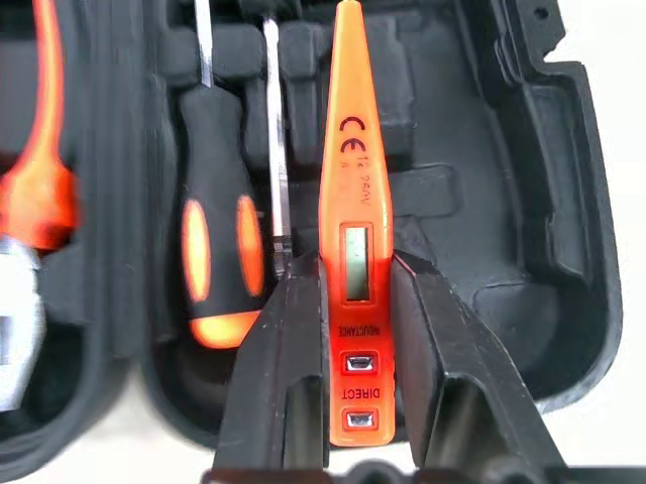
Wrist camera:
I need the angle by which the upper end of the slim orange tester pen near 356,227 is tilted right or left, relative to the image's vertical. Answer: left by 2 deg
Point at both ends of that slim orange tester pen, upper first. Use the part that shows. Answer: 348,0 and 364,446
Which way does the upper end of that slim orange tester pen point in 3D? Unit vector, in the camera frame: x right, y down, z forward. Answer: x=-0.04, y=-1.00, z=-0.02
